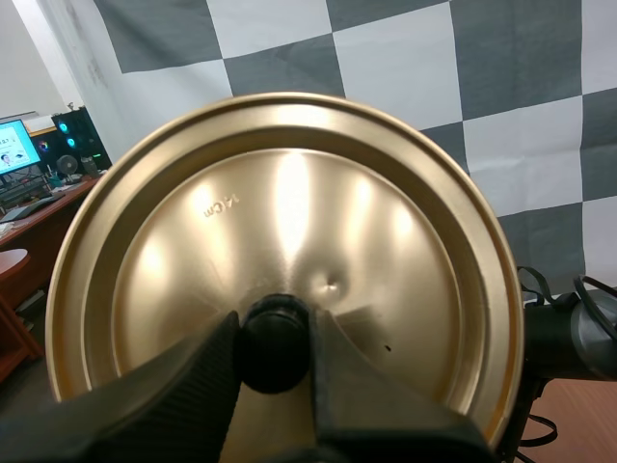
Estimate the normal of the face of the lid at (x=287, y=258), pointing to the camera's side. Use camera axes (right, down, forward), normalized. (-0.01, -0.04, -1.00)
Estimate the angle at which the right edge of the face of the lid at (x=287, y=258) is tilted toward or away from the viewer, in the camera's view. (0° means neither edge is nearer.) 4° toward the viewer
